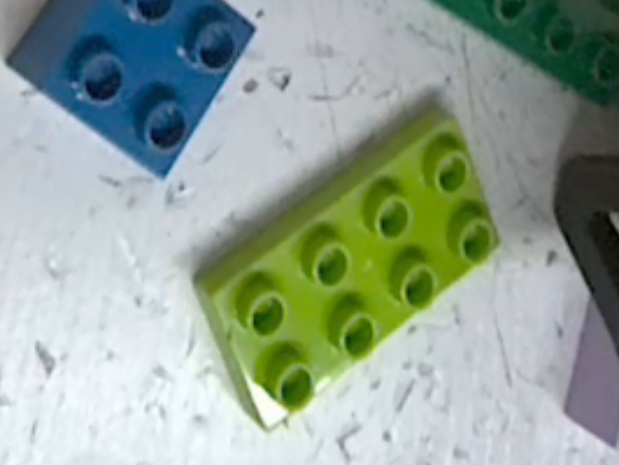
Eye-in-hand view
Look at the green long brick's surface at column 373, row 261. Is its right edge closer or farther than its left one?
Farther.
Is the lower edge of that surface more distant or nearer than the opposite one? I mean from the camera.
More distant.
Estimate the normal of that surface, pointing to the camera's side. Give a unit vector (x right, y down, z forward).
[0.47, 0.24, -0.85]
